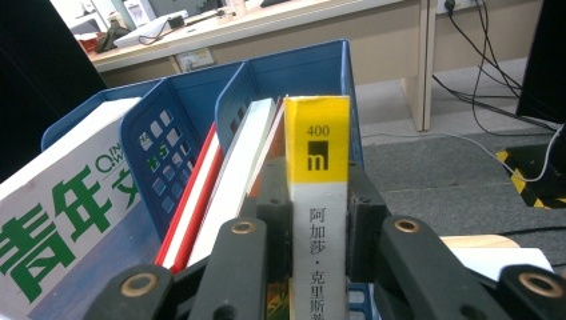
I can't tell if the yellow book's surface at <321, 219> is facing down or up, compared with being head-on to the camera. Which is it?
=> down
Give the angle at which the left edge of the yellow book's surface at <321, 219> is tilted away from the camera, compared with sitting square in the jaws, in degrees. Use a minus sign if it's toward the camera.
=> 0
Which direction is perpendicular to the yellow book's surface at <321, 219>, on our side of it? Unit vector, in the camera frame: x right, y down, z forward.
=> [0.00, 0.19, -0.98]
